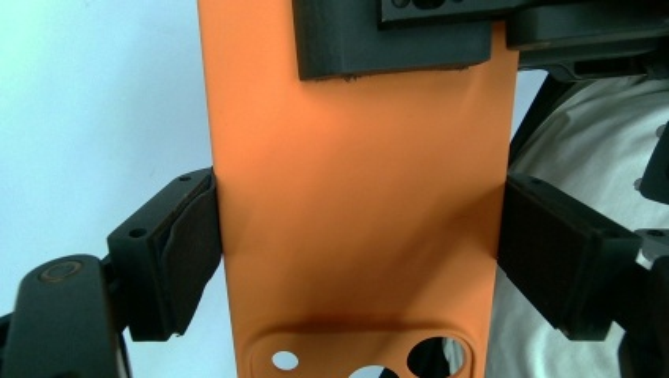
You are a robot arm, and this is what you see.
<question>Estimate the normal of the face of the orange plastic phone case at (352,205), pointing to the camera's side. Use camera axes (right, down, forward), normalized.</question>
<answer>x=0.01, y=0.20, z=-0.98</answer>
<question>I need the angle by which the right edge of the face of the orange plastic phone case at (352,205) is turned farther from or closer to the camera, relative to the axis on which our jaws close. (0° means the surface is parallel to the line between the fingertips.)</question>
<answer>farther by 1 deg</answer>
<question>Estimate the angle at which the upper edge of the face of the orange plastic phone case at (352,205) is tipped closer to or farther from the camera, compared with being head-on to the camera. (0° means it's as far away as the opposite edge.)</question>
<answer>closer by 14 deg</answer>
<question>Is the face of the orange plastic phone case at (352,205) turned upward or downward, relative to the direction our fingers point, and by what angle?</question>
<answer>up by 6 deg</answer>
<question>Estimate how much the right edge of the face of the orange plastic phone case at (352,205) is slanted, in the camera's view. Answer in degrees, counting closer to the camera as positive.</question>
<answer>-4</answer>
